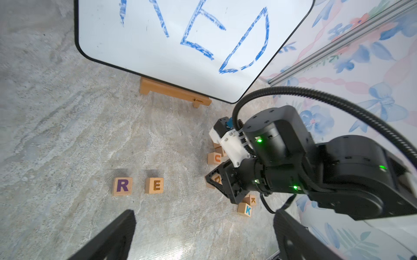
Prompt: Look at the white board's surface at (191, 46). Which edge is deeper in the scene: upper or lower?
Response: lower

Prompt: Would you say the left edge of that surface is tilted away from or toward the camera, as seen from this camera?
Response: toward

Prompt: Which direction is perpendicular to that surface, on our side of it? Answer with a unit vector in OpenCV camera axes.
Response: [0.32, 0.77, -0.54]

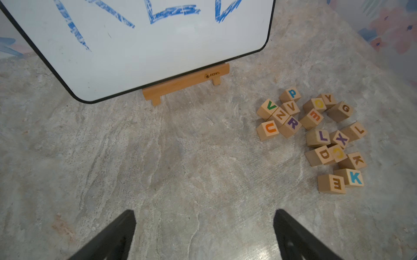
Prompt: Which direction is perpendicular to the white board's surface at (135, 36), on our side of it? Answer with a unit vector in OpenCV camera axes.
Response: [0.42, 0.64, -0.65]

